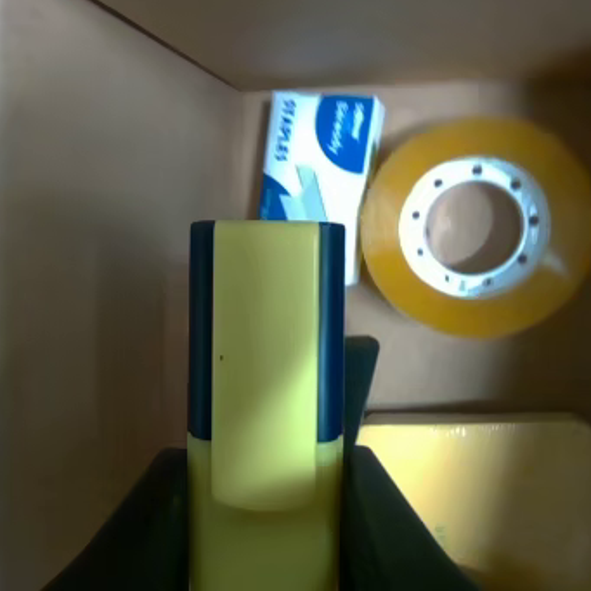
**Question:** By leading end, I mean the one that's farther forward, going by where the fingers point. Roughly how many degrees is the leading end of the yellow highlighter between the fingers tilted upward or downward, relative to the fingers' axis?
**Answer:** 60° up

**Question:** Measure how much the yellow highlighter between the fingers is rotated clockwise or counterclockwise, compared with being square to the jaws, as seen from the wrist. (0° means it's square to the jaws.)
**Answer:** 1° CCW

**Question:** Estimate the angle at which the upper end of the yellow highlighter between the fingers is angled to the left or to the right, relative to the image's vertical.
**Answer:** 0°

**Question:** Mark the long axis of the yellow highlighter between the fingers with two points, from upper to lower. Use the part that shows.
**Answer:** (265,222) and (267,590)

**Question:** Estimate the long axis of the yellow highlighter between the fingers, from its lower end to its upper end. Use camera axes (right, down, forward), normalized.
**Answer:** [-0.01, -1.00, 0.04]

